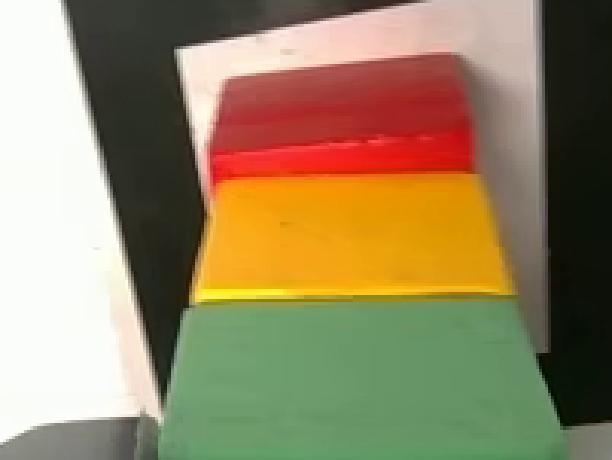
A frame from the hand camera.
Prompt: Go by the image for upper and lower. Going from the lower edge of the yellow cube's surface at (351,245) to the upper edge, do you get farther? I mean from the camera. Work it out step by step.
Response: Normal (right, down, forward): (-0.03, -0.94, -0.33)
Result: yes

